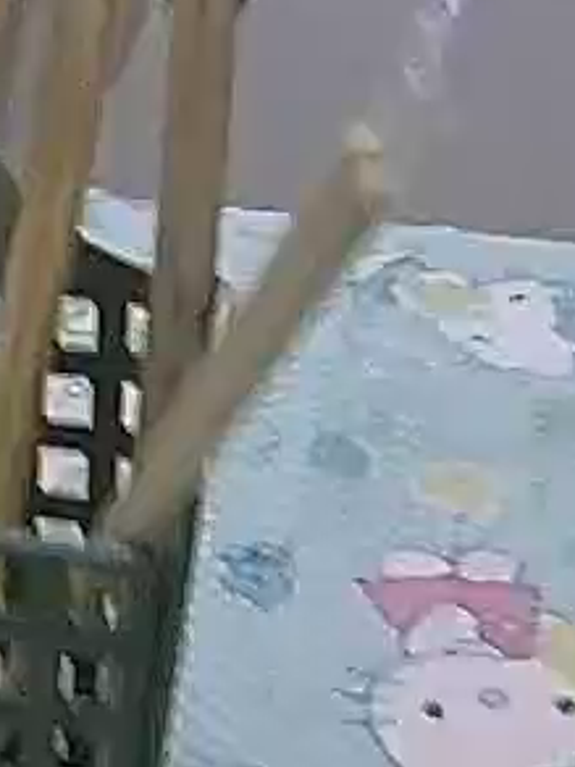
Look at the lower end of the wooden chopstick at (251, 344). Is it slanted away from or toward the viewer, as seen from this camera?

Away from the viewer

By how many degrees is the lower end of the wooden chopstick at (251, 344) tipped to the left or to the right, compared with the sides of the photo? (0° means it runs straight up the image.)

To the left by 34 degrees

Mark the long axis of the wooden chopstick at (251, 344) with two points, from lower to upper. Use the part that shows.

(113, 544) and (386, 141)

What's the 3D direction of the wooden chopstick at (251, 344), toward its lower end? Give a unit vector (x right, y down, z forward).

[-0.46, 0.62, 0.64]

